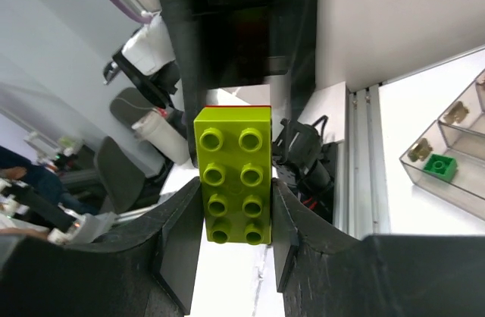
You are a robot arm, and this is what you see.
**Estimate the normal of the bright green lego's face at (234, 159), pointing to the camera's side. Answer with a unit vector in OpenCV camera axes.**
[-0.11, 0.39, -0.91]

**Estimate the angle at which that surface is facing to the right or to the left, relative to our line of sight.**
Left by 9 degrees.

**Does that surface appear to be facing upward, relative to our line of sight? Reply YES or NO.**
NO

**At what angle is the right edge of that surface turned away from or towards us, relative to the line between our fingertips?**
Towards by 5 degrees.

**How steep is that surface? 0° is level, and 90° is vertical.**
72 degrees.

